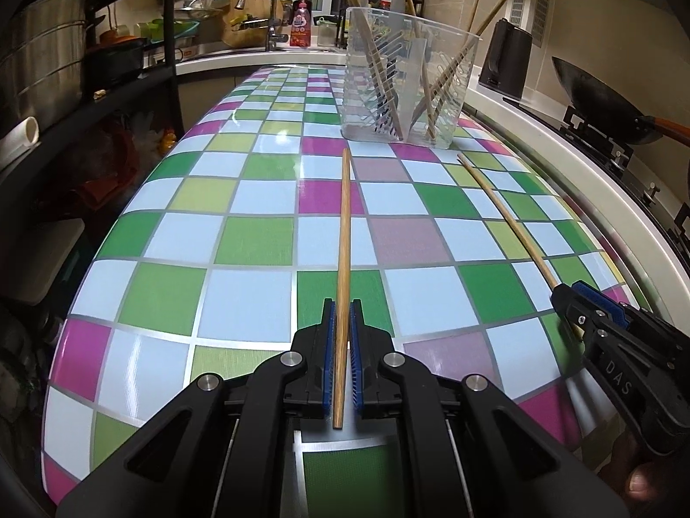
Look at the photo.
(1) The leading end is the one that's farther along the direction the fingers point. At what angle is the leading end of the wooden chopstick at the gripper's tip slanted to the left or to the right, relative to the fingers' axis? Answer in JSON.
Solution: {"direction": "right", "degrees": 2}
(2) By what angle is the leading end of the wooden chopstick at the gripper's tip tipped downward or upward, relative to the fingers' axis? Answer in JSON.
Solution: {"direction": "up", "degrees": 27}
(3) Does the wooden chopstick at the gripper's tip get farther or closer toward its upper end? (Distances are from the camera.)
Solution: farther
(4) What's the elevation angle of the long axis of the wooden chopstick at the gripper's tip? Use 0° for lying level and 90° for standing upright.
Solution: 2°
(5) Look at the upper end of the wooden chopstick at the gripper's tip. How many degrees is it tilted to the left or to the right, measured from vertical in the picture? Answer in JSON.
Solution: {"direction": "right", "degrees": 2}
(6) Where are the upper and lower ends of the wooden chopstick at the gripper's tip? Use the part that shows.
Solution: (x=347, y=148) and (x=339, y=429)
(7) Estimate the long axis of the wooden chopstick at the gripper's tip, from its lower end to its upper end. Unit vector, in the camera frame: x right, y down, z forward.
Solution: x=0.02, y=-0.72, z=0.69
